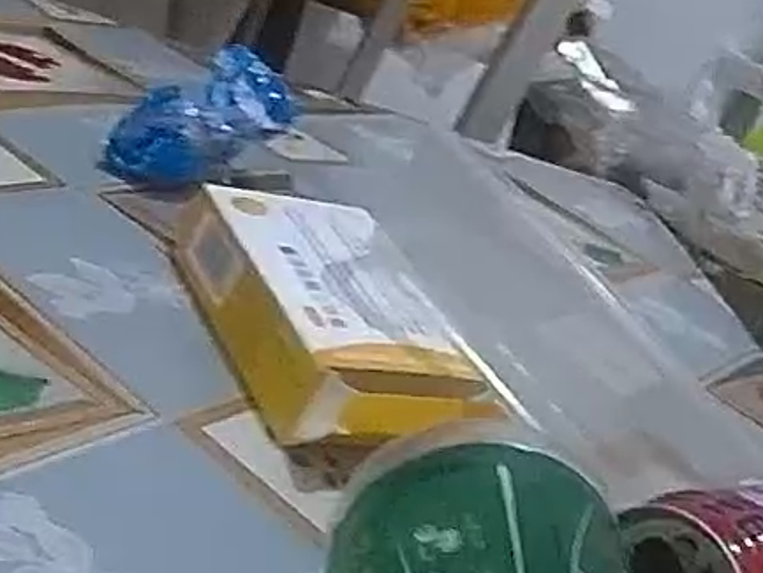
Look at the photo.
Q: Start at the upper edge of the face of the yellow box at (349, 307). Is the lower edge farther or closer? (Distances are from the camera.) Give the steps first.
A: Normal (right, down, forward): (0.40, -0.82, -0.41)
Result: closer
